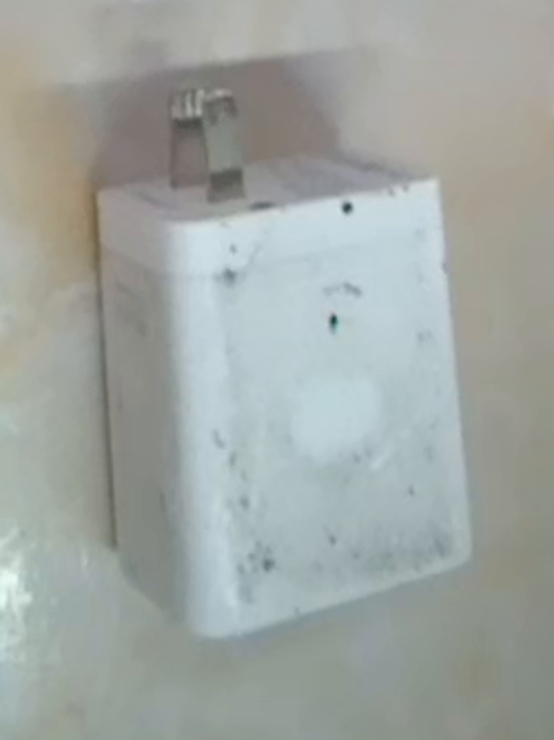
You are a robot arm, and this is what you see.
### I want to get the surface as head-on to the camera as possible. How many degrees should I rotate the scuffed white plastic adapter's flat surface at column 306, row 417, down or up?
turn it up by 17°

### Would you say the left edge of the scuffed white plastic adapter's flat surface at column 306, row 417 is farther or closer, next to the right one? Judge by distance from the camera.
closer

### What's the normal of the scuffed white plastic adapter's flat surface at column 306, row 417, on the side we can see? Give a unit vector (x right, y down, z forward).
x=0.53, y=0.23, z=-0.82

